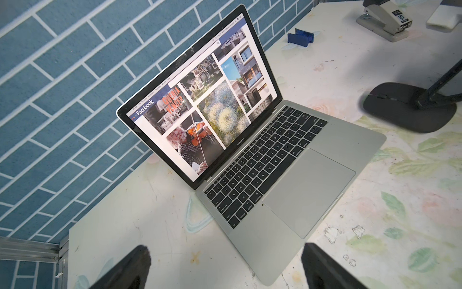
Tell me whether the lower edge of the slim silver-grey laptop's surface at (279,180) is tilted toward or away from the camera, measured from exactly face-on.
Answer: Toward
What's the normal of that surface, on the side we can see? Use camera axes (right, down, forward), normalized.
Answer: x=-0.33, y=-0.57, z=-0.75
